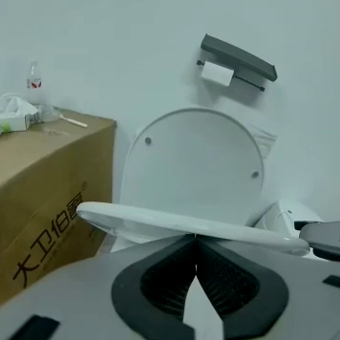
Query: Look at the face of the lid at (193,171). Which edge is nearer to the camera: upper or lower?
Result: Upper
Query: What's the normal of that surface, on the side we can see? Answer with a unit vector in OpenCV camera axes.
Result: (-0.14, 0.35, -0.93)
